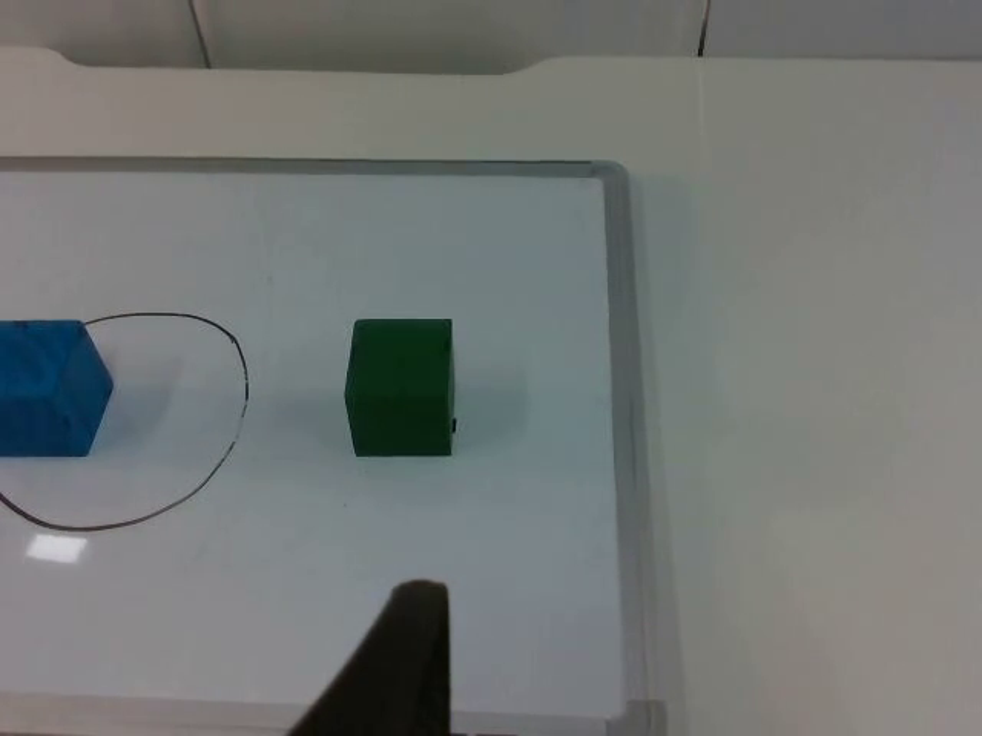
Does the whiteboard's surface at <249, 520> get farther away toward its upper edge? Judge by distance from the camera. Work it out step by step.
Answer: Normal (right, down, forward): [-0.03, -0.68, -0.74]
Result: yes
